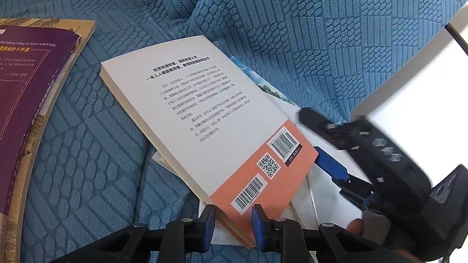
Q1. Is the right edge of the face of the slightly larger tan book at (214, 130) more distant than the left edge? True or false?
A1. true

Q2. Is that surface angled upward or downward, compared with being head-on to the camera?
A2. upward

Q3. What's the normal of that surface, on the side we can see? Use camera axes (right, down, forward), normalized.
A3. x=0.45, y=-0.51, z=-0.73

